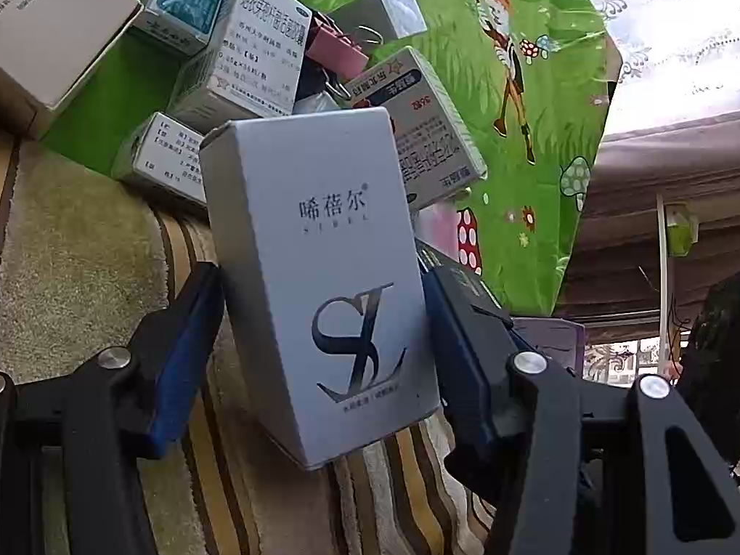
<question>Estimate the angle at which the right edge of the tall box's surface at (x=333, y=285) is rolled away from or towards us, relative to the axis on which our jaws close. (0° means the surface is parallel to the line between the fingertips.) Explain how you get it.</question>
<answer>Normal (right, down, forward): x=0.53, y=0.07, z=-0.85
Line between the fingertips: x=0.99, y=-0.01, z=0.12
Result: 25° away</answer>
